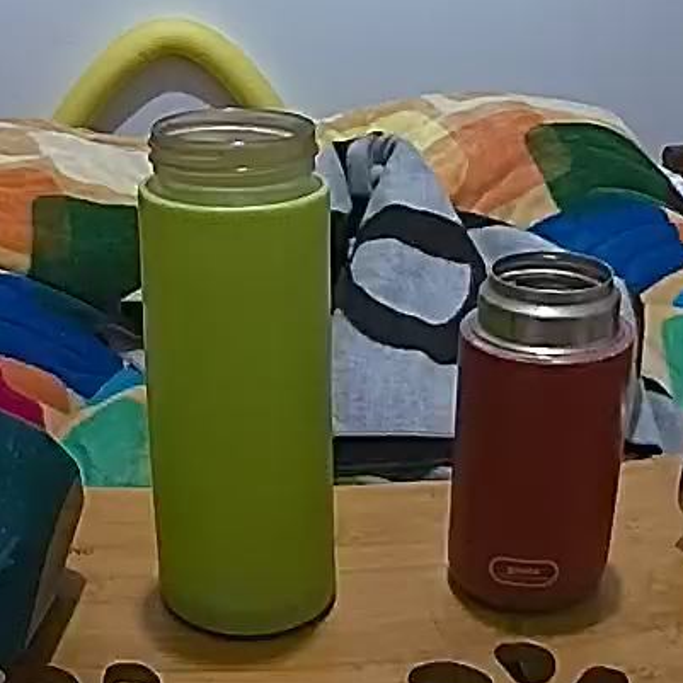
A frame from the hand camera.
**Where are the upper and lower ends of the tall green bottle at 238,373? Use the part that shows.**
237,109 and 246,634

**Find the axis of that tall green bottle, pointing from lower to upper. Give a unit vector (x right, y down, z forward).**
x=0.02, y=-0.92, z=-0.38

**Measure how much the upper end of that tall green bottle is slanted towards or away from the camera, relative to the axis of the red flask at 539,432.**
Towards by 3 degrees.

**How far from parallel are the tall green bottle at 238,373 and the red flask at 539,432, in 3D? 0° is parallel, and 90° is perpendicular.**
3 degrees.

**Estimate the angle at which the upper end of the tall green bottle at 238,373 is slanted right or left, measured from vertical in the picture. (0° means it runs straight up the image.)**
Left by 1 degree.

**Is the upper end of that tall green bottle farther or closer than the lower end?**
Closer.

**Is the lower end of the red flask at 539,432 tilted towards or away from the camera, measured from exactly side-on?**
Away.

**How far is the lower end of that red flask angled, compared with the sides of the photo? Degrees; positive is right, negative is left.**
-5

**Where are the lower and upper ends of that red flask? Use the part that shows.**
522,612 and 552,250

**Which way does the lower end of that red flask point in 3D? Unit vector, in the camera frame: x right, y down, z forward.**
x=-0.02, y=0.94, z=0.33

